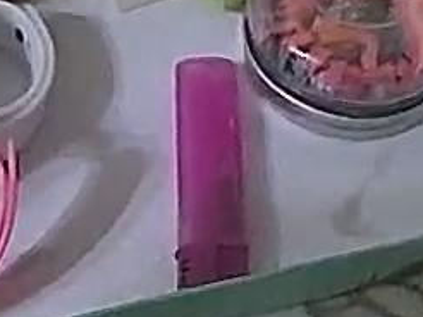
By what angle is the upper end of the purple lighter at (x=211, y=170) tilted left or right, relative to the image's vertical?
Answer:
2° left
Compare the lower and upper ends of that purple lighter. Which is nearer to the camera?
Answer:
Lower
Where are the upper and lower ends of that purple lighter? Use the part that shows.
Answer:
(x=205, y=55) and (x=214, y=286)
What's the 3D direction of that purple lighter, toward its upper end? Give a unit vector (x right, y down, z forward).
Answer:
(-0.04, -0.83, 0.56)
